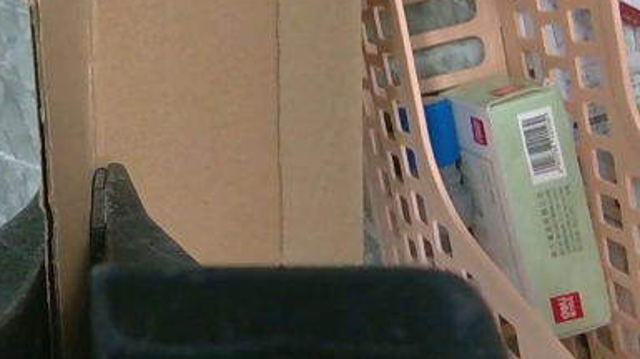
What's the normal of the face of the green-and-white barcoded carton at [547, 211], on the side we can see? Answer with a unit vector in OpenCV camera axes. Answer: [0.20, 0.22, -0.96]
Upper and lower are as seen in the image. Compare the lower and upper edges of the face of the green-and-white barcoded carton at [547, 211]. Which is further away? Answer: the lower edge
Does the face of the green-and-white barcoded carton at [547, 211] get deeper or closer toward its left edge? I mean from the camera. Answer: closer
